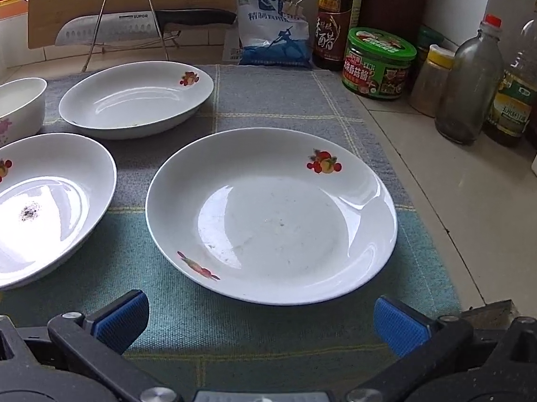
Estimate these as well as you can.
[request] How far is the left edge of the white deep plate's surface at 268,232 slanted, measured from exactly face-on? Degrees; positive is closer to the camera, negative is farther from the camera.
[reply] 6
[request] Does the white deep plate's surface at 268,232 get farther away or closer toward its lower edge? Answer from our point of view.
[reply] Closer.
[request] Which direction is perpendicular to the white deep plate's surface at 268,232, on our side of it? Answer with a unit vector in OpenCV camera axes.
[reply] x=0.07, y=-0.73, z=-0.68
